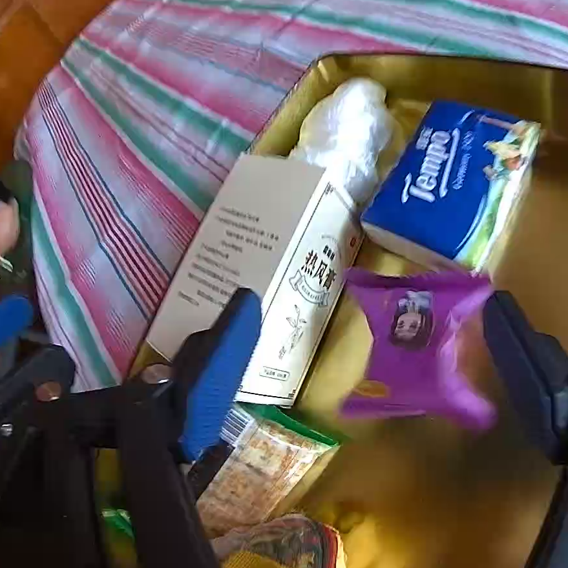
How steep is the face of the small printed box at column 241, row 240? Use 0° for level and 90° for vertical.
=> 4°
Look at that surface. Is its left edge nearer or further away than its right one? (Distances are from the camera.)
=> Further away
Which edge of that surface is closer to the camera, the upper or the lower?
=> The lower edge
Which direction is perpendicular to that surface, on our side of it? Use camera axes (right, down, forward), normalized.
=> x=-0.51, y=-0.32, z=-0.80
